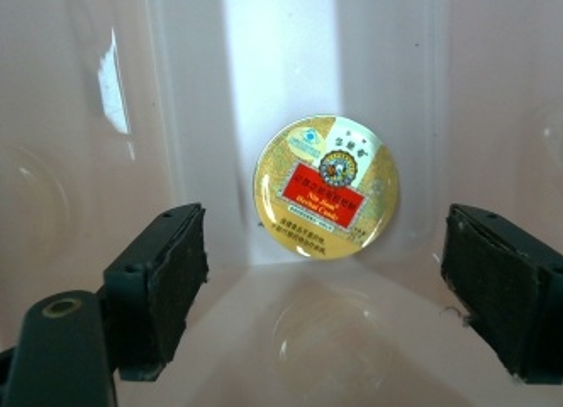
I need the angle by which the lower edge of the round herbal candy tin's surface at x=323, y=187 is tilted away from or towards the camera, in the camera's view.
7 deg away
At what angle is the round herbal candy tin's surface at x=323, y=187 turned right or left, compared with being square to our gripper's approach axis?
2 deg right
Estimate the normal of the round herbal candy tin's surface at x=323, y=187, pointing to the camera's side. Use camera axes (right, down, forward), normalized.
[0.01, 0.16, -0.99]
